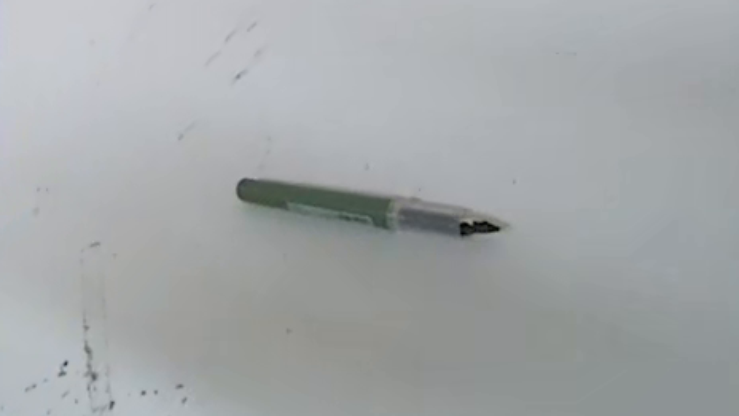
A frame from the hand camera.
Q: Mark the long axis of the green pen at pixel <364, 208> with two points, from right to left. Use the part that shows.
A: <500, 227> and <236, 190>
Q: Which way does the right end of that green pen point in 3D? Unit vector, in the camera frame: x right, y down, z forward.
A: x=0.85, y=0.09, z=-0.52
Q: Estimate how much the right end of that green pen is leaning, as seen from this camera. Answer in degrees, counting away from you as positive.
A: -32
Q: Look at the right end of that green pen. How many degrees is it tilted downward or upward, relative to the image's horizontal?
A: Down by 8 deg
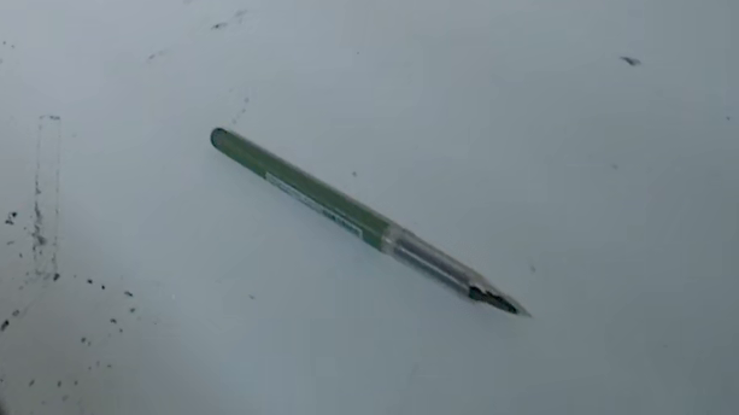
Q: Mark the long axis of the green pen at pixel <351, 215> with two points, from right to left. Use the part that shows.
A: <524, 314> and <211, 134>
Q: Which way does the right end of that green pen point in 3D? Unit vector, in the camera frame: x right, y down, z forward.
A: x=0.87, y=0.38, z=-0.31
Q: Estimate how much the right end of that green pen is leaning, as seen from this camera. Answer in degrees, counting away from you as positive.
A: -19
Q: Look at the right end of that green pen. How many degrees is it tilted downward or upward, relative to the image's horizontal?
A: Down by 30 deg
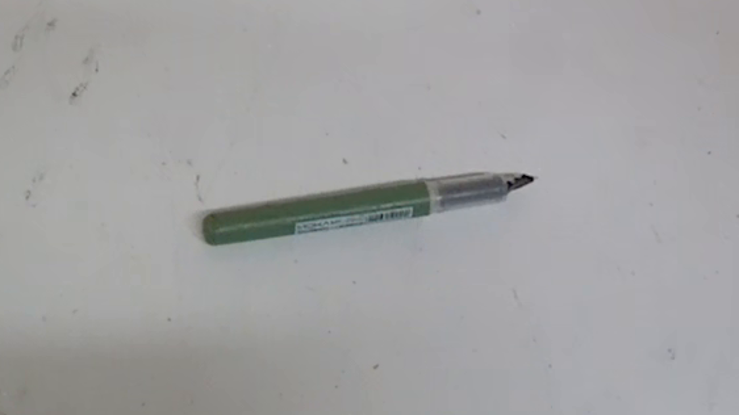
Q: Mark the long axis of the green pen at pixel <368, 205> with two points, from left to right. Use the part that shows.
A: <202, 230> and <533, 180>
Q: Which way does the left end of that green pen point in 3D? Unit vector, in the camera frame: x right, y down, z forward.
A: x=-0.95, y=0.14, z=-0.29
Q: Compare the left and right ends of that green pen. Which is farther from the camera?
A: Right
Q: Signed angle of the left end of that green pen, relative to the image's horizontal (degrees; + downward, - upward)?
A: 9
